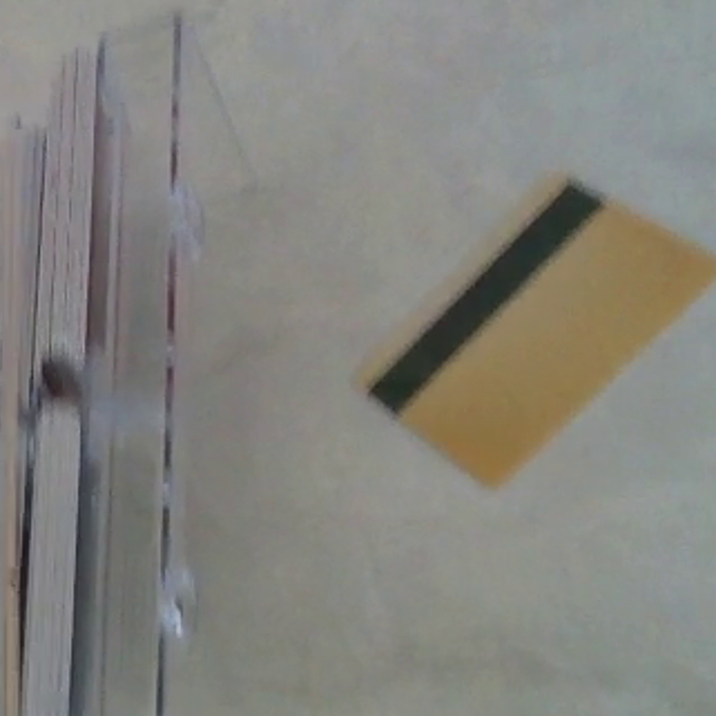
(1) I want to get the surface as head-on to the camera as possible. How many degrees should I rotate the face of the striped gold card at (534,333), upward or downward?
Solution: turn it downward by 19°
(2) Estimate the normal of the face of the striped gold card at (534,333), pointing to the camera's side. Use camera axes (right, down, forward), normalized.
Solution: x=-0.10, y=-0.31, z=-0.95
